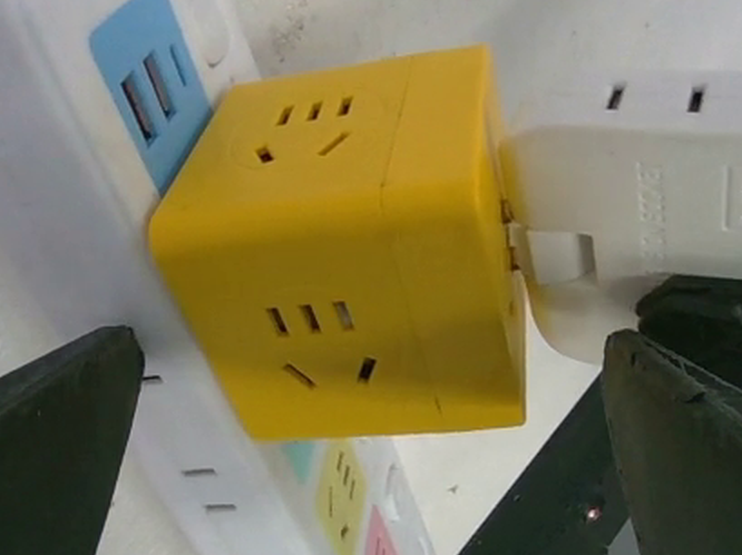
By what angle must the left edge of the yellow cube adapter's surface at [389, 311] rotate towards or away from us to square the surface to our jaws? turn it 6° towards us
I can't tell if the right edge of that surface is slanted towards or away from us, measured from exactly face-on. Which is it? towards
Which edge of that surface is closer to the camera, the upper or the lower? upper
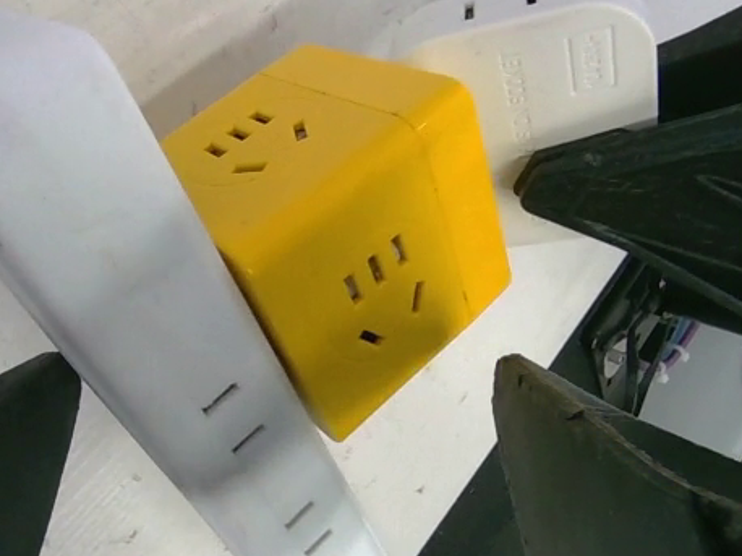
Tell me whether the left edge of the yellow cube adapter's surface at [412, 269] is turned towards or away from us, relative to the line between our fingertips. towards
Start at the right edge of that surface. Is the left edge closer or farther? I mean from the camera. closer
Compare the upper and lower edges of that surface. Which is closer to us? upper
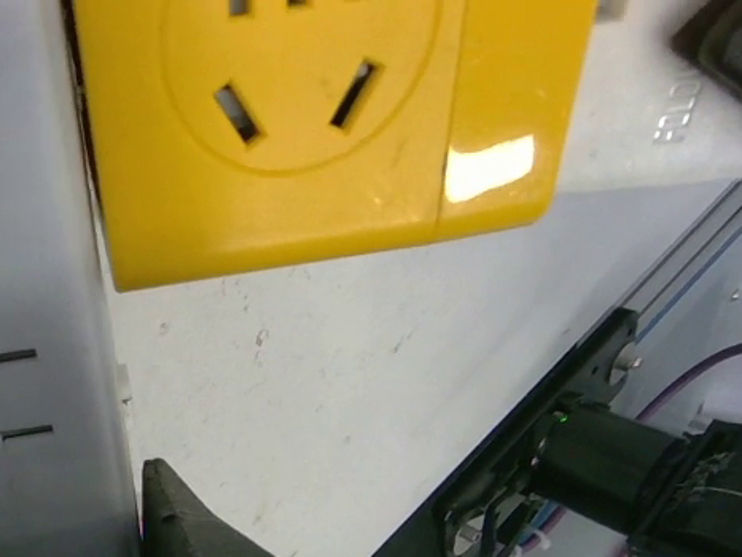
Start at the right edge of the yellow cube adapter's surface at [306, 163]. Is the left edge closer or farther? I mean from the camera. closer
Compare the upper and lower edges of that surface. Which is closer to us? upper
